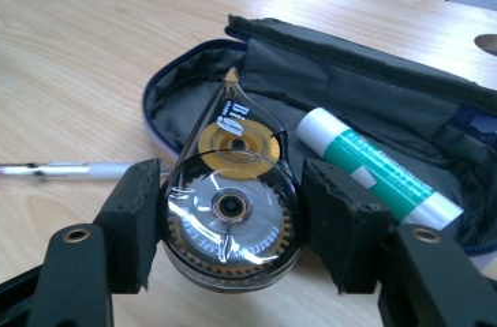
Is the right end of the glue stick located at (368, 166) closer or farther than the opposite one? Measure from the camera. Closer
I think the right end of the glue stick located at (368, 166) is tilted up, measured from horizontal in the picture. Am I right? No
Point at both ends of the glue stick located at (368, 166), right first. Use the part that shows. (446, 225) and (304, 117)
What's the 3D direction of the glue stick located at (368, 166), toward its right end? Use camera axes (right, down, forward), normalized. (0.61, 0.63, -0.48)
